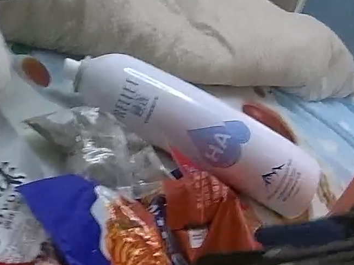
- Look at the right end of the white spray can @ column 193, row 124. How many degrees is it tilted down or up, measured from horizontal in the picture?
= 29° down.
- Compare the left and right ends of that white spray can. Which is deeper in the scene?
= Right.
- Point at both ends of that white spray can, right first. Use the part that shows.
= column 312, row 199 and column 65, row 62
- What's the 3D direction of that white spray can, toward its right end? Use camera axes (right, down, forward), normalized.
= x=0.88, y=0.45, z=0.14
